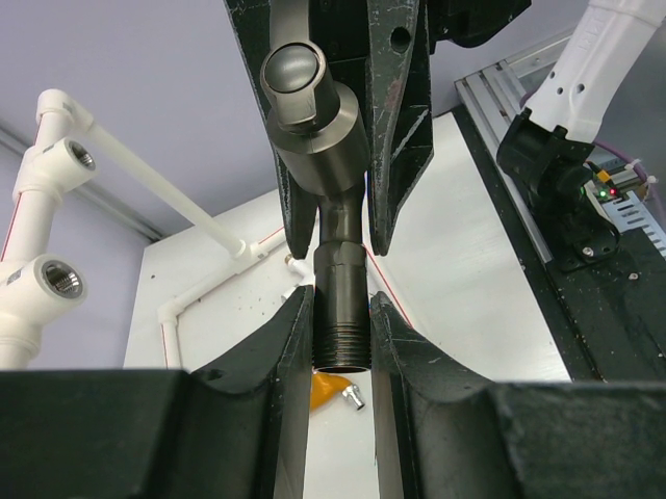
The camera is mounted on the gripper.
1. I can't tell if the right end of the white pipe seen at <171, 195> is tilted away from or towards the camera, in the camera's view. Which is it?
away from the camera
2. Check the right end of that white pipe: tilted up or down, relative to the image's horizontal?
down
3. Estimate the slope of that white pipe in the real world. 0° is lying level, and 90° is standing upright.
86°
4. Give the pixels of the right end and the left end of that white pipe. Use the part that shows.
<243, 251> and <88, 129>
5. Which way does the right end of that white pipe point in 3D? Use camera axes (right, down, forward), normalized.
x=0.39, y=0.45, z=0.80
